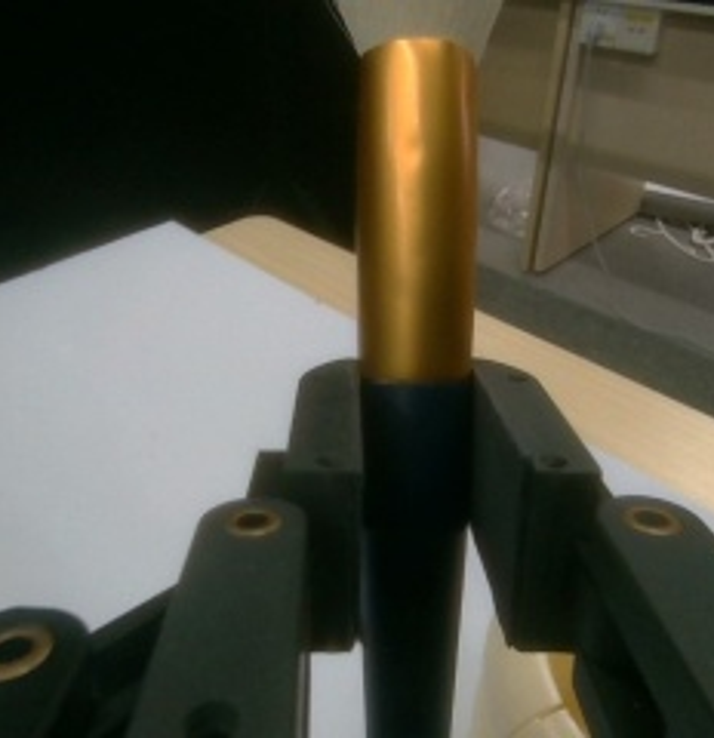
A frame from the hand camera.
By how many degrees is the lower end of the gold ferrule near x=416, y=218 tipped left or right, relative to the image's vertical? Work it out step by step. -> Ends: lower x=410, y=380; upper x=423, y=38
Result: 2 deg left
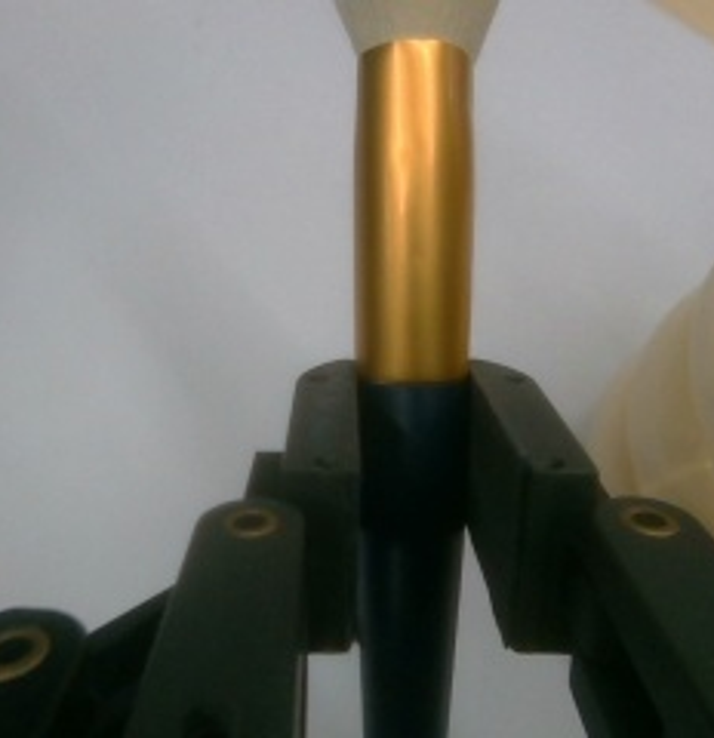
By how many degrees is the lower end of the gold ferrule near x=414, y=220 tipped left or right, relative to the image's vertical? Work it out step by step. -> Ends: lower x=411, y=383; upper x=418, y=40
Result: 1 deg left
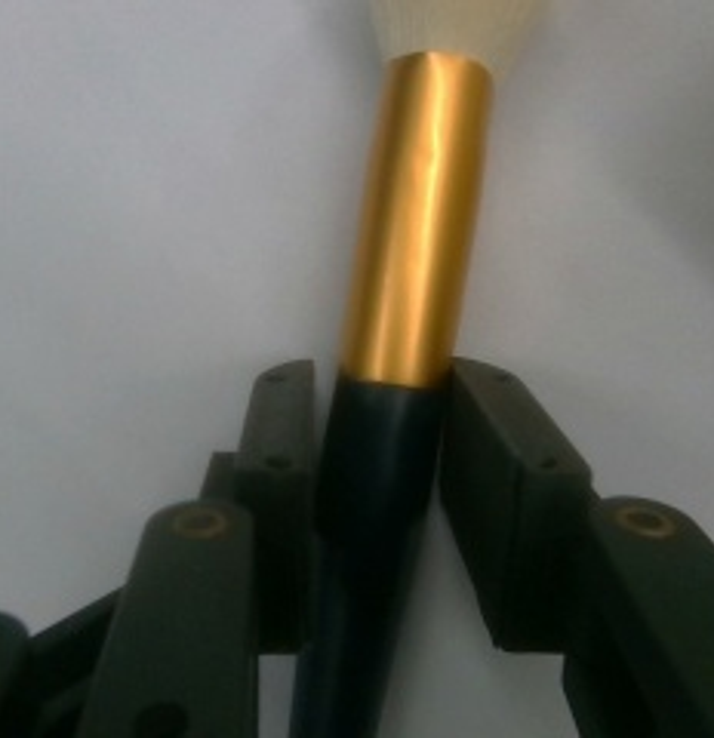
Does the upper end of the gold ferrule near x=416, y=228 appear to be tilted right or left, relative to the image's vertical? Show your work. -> Ends: upper x=442, y=54; lower x=392, y=385
Result: right
